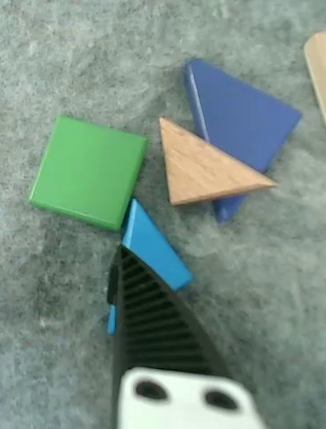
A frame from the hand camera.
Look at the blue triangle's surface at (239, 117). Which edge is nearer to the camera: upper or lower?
lower
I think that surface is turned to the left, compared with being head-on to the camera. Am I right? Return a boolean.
false
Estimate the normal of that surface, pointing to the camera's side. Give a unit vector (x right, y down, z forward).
(0.20, -0.16, -0.97)
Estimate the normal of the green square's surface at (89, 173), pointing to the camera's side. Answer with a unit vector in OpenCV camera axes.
(0.19, -0.16, -0.97)
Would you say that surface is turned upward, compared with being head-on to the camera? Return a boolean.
true
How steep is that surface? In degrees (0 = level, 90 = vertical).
3°
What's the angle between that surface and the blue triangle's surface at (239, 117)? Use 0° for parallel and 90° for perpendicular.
1°
